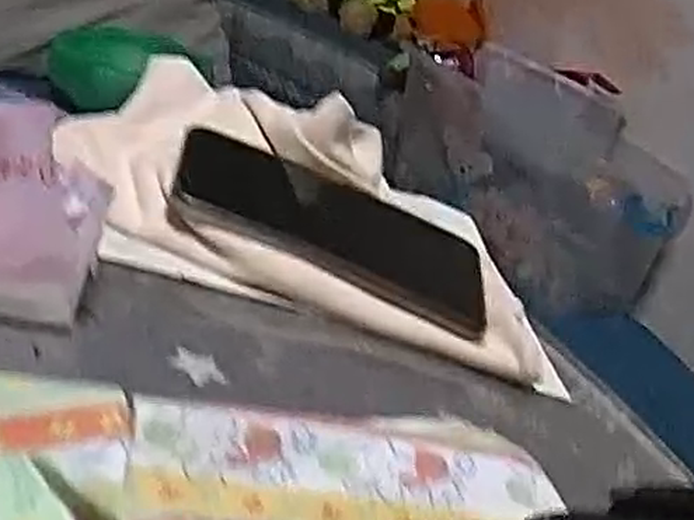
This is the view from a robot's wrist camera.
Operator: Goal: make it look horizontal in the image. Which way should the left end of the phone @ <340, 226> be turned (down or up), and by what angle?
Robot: turn it 25° down
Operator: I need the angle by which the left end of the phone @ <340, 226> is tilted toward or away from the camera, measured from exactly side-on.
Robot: 9° toward
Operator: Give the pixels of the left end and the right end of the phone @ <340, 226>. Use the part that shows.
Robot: <178, 159> and <495, 305>
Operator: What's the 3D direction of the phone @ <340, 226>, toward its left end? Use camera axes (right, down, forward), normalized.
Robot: [-0.91, -0.37, -0.16]
